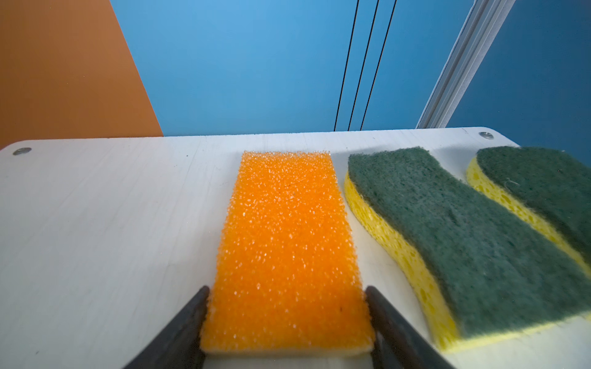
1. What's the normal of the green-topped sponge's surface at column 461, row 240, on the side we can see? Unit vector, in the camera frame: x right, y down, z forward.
(0.03, -0.73, -0.69)
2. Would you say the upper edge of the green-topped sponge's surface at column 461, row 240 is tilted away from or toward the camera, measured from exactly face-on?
Away.
